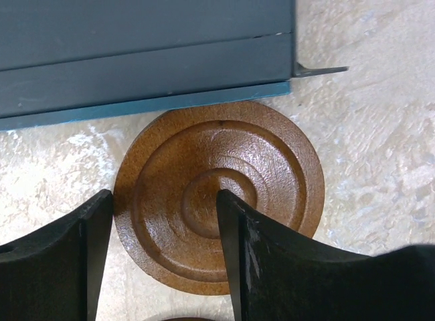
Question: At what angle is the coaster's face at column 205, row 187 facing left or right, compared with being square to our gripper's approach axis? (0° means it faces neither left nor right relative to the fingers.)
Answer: 0 degrees

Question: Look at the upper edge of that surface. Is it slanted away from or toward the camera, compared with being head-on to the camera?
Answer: toward

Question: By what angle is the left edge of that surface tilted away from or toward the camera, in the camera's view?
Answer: toward by 8 degrees

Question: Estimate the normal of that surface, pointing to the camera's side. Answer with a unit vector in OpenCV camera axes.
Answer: (0.17, 0.25, -0.95)

